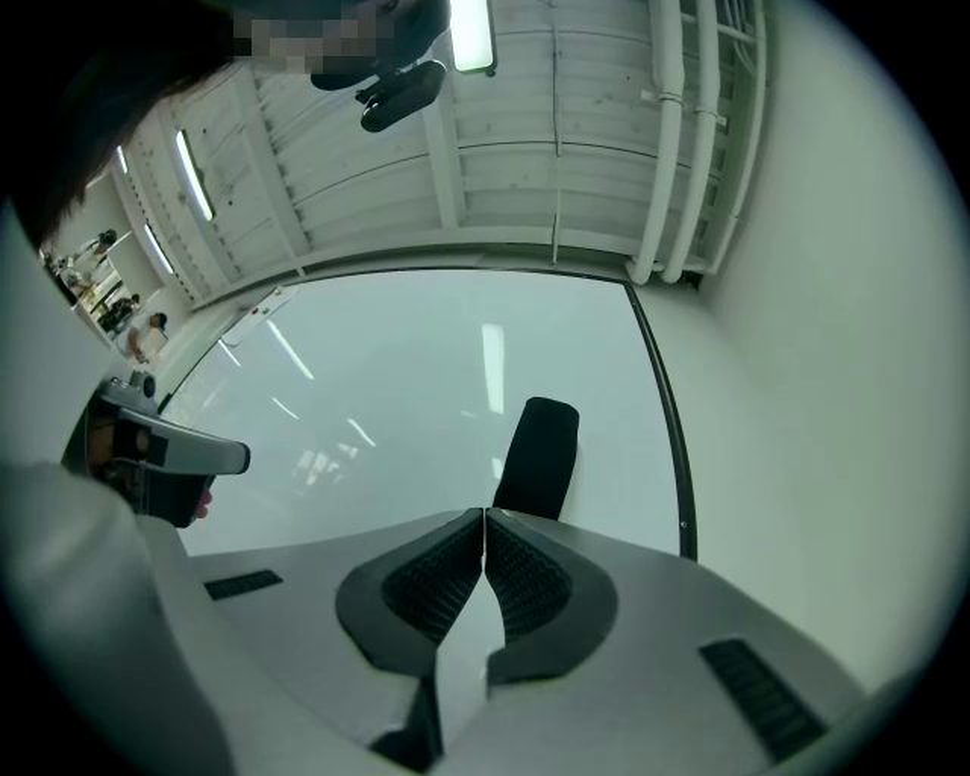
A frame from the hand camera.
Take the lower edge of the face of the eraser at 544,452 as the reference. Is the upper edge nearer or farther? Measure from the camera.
farther
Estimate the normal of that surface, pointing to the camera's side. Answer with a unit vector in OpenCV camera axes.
[-0.09, -0.62, -0.78]
